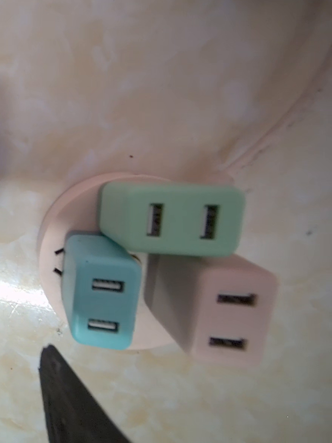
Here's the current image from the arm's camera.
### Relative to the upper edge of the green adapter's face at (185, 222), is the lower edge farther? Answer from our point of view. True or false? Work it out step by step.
Normal (right, down, forward): x=0.39, y=0.16, z=-0.91
Result: True

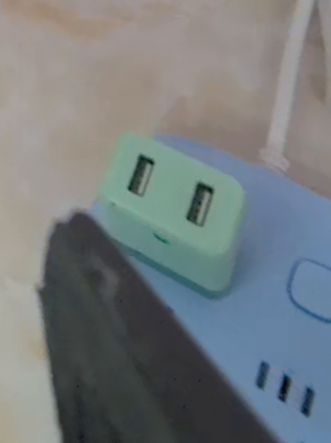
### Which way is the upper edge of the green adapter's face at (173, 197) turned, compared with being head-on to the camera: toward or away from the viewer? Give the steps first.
Normal (right, down, forward): x=0.01, y=-0.29, z=-0.96
Result: Away

